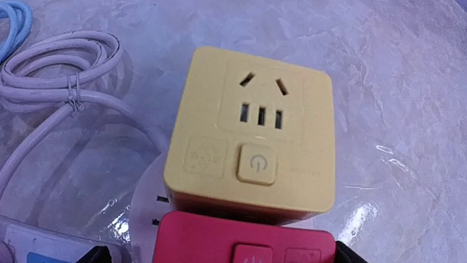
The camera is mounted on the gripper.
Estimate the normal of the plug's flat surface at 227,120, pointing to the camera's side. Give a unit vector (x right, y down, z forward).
x=0.17, y=-0.35, z=-0.92

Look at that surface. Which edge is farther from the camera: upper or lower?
upper

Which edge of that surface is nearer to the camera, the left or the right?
left

